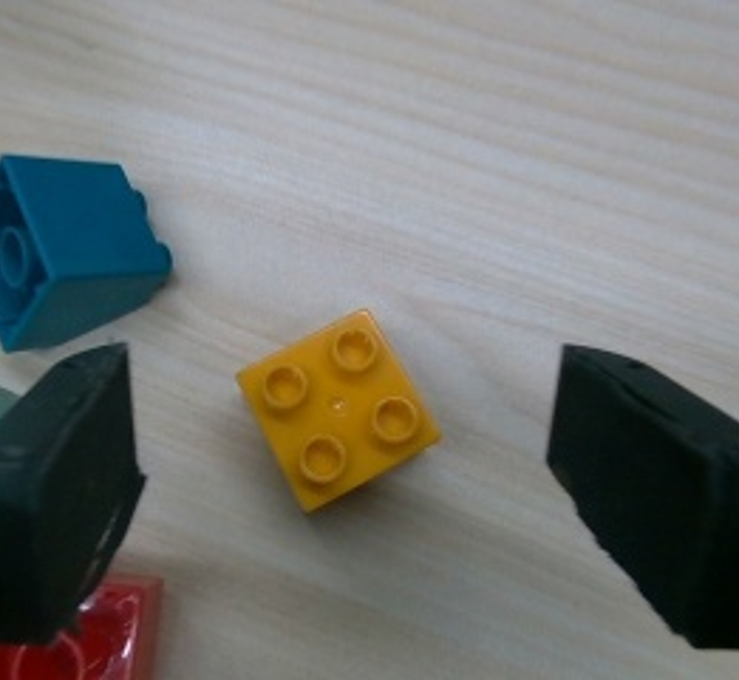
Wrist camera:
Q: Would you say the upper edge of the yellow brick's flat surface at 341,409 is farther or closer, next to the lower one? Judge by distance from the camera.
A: farther
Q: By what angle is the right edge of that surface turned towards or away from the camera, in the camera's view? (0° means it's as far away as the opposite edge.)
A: away from the camera by 4 deg
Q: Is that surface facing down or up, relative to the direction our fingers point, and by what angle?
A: up by 32 deg
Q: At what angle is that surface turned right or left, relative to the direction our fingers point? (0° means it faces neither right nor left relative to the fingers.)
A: left by 1 deg
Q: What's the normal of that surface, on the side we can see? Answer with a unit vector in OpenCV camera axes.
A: [0.12, -0.25, -0.96]
